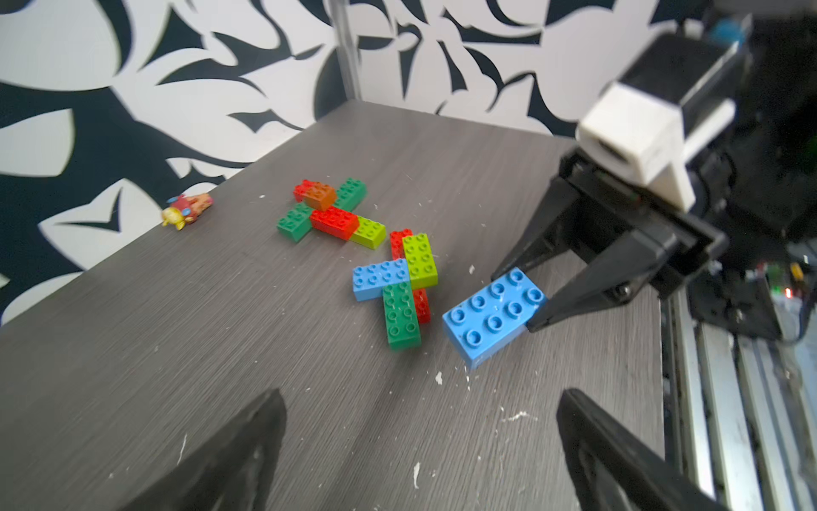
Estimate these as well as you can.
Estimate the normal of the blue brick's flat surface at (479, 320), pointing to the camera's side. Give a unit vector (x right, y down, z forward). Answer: [-0.18, -0.53, -0.83]
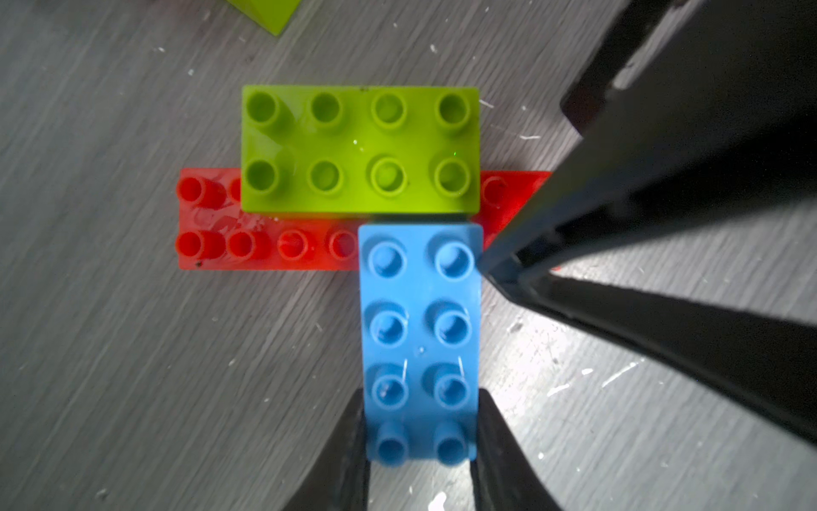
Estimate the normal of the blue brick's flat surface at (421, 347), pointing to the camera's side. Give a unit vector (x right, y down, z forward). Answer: [0.01, 0.08, -1.00]
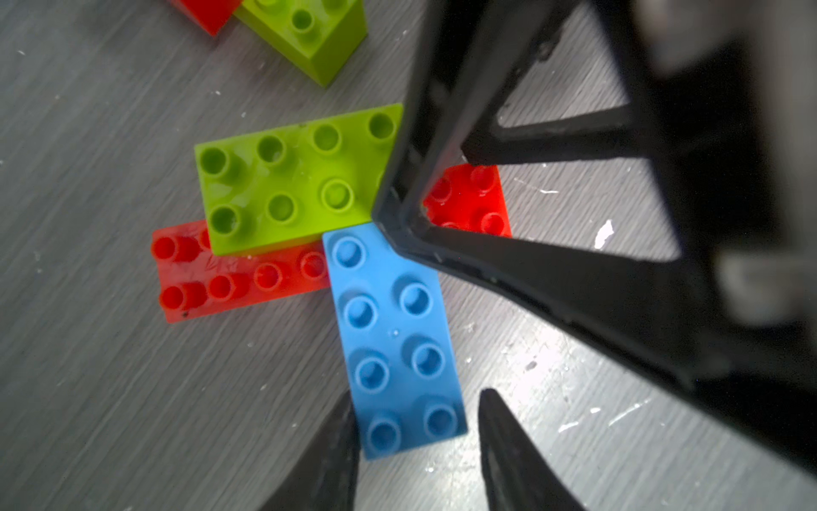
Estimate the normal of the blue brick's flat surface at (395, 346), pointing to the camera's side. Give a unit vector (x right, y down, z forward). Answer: [0.04, -0.07, -1.00]
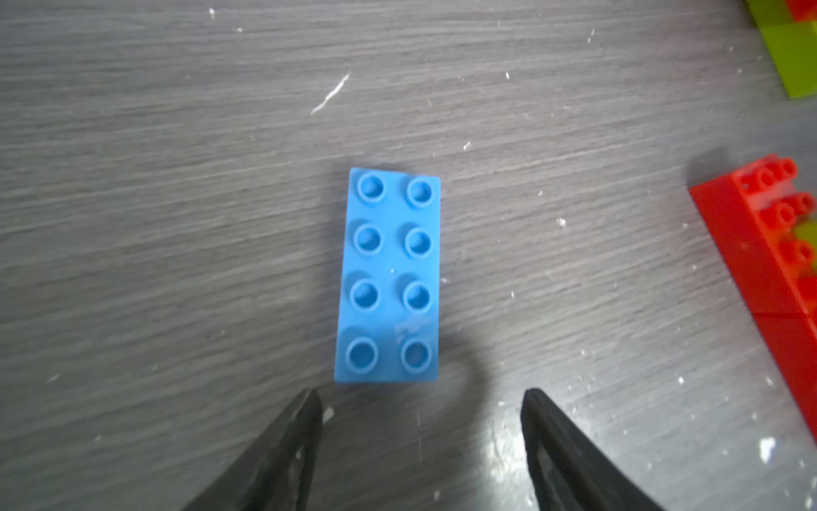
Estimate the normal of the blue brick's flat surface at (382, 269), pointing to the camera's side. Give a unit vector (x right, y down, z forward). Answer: [0.14, -0.18, -0.97]
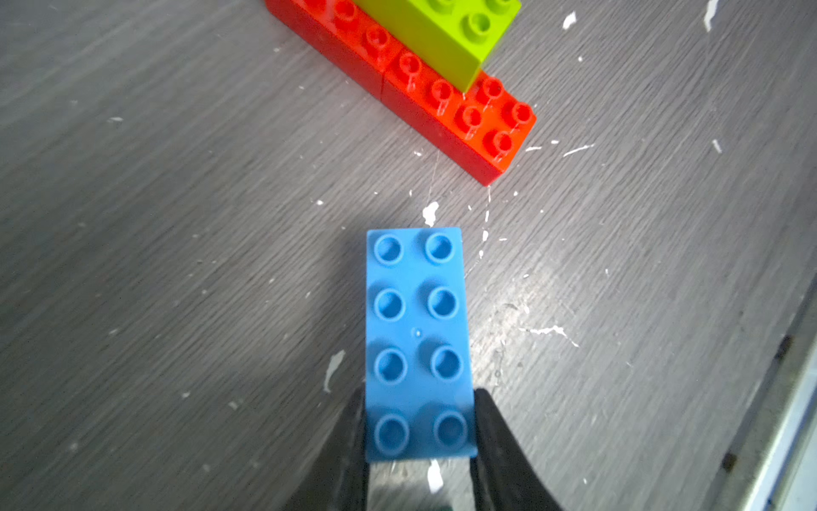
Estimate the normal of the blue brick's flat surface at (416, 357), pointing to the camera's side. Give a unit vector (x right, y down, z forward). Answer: [0.03, -0.22, -0.98]
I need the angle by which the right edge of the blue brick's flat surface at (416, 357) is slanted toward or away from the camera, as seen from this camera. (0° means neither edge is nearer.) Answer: 4° away
